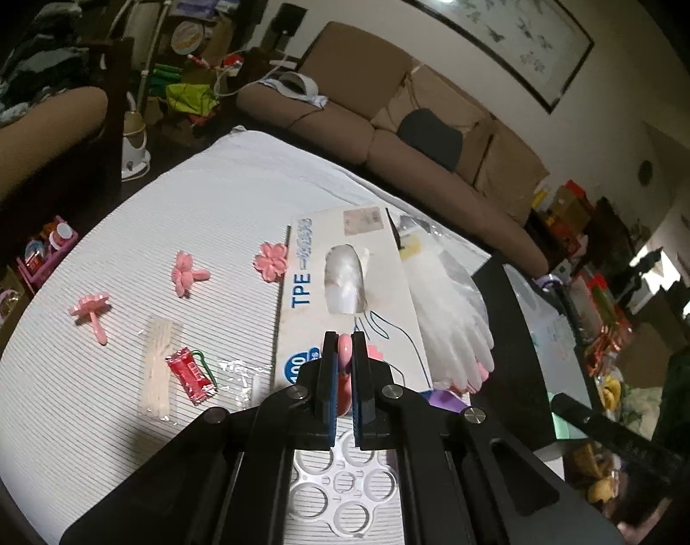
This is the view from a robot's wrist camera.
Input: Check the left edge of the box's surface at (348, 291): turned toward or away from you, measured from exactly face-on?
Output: Away.
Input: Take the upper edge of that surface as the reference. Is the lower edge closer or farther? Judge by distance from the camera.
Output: Closer.
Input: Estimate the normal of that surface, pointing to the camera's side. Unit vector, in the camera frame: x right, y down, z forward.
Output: [-0.13, -0.66, -0.74]
